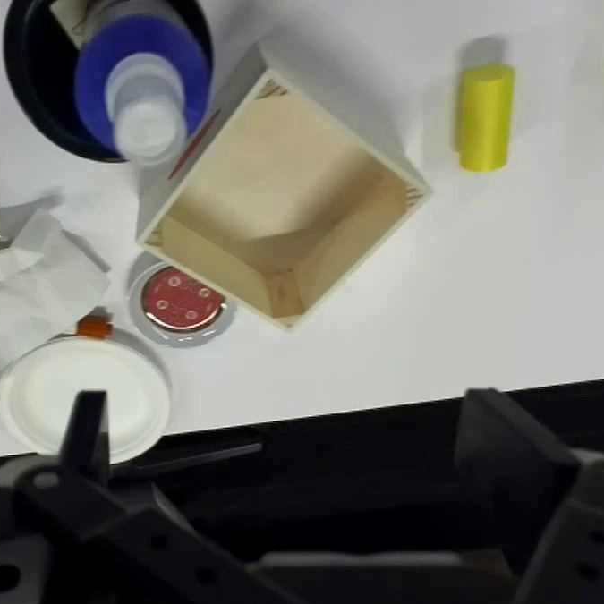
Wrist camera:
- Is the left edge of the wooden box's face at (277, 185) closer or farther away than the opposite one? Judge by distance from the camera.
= closer
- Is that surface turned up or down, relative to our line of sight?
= down
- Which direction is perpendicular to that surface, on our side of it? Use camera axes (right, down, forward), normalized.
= (0.16, 0.58, -0.80)
